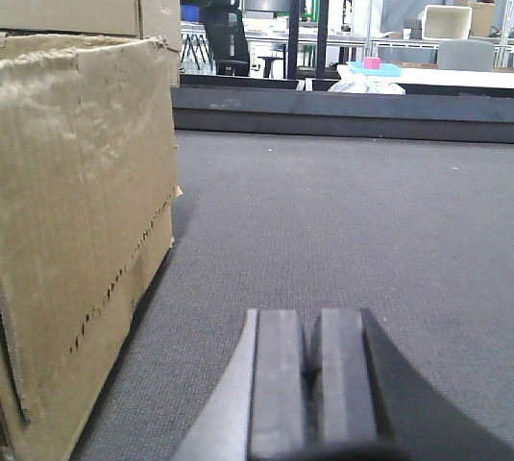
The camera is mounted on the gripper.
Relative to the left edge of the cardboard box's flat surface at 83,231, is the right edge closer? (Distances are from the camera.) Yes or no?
no
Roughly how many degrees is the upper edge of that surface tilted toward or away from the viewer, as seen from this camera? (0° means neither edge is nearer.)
toward the viewer by 5°
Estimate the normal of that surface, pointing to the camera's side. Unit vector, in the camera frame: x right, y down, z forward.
[1.00, 0.03, -0.05]
